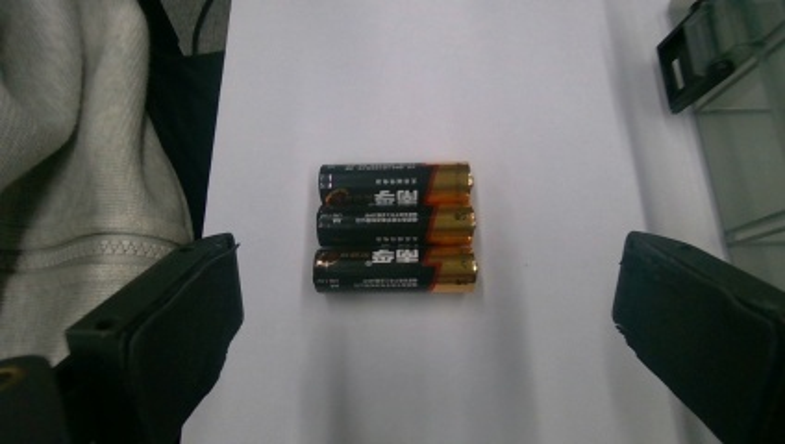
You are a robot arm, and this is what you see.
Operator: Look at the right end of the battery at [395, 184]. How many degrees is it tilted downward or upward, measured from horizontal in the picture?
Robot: up by 1 degree
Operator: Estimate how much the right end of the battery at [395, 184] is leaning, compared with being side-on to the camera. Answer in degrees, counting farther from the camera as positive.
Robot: -2
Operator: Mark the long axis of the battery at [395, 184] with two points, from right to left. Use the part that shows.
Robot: [473, 183] and [319, 186]
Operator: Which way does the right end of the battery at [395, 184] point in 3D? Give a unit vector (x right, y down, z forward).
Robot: x=1.00, y=-0.02, z=-0.04
